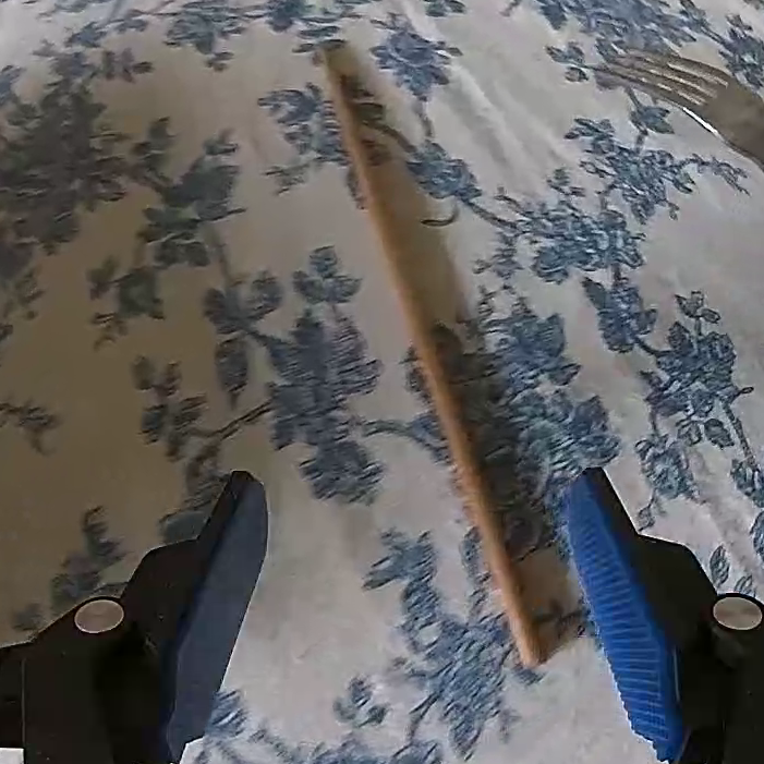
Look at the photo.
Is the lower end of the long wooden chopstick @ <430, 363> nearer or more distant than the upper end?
nearer

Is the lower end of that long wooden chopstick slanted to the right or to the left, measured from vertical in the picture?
to the right

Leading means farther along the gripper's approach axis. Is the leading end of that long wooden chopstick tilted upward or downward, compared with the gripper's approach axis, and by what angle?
46° upward

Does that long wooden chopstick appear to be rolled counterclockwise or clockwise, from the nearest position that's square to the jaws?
counterclockwise

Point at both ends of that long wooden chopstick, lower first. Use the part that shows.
<536, 666> and <324, 58>

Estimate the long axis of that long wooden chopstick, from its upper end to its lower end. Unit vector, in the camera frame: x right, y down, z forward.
(0.27, 0.88, -0.38)

